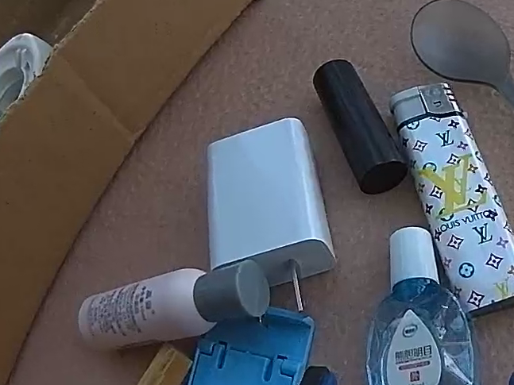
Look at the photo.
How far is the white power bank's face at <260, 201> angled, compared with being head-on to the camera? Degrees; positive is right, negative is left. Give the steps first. Normal (right, down, forward): (-0.34, -0.50, -0.79)
Result: -23
